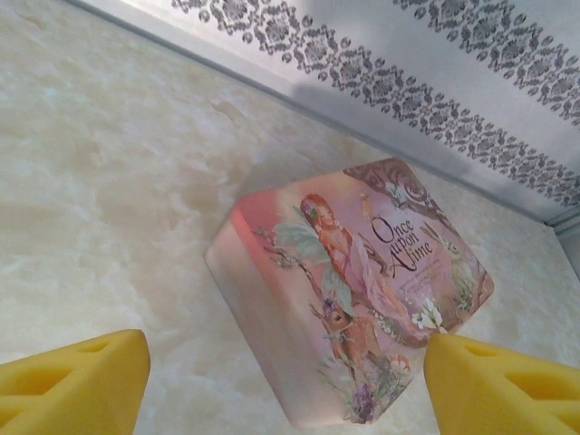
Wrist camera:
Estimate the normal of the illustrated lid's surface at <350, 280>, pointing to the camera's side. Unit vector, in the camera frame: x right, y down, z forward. (0.49, -0.50, -0.72)
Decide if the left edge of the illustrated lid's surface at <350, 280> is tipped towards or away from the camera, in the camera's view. towards
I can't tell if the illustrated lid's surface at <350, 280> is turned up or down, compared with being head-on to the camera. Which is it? up
